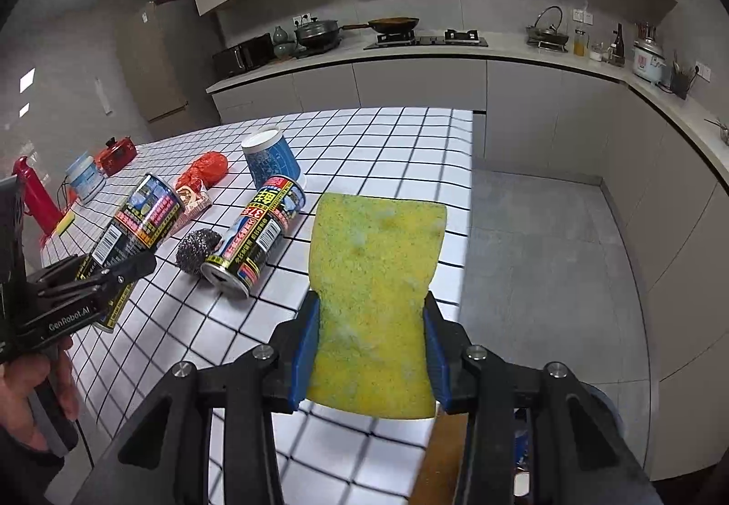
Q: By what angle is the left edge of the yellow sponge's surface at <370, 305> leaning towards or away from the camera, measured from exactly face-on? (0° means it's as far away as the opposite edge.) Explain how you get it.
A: Normal (right, down, forward): (-0.15, -0.37, -0.92)
Result: 8° away
